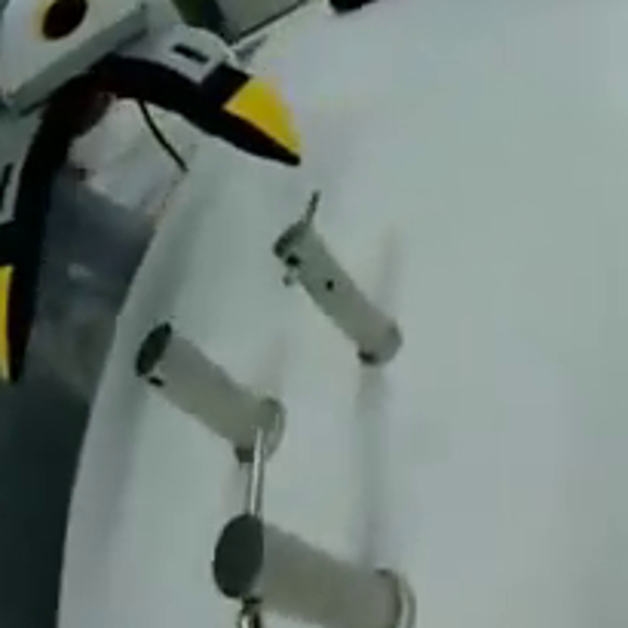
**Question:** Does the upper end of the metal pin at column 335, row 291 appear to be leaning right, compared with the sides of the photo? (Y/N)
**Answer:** N

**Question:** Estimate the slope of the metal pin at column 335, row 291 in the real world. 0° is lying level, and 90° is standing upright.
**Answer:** 84 degrees.

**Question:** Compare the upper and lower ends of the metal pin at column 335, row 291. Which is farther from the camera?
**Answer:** Lower.

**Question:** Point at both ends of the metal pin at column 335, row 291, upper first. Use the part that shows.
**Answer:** column 280, row 224 and column 392, row 358

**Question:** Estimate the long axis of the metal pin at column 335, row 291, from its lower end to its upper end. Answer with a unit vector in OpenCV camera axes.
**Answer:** (-0.61, -0.62, -0.50)

